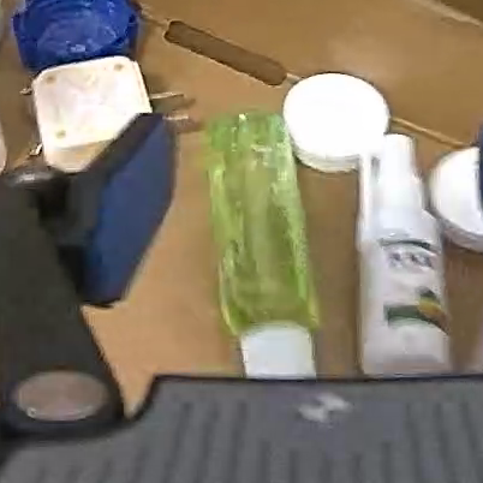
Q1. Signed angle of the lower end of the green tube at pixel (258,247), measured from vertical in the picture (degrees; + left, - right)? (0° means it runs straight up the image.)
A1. -7

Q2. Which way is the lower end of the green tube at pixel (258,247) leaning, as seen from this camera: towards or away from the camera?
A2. Towards

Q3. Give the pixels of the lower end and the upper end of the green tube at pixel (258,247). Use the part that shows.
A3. (276,381) and (242,112)

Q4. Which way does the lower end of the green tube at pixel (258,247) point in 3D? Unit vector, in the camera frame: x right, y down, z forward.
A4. (0.09, 0.84, -0.53)

